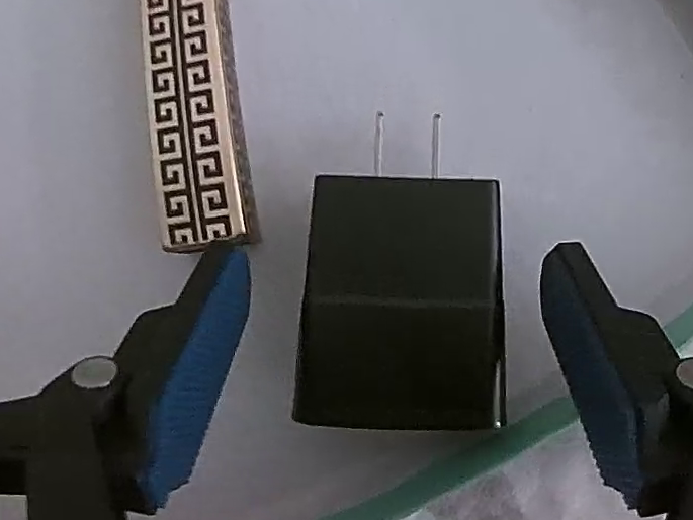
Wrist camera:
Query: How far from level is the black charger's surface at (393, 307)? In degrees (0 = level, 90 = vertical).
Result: 4°
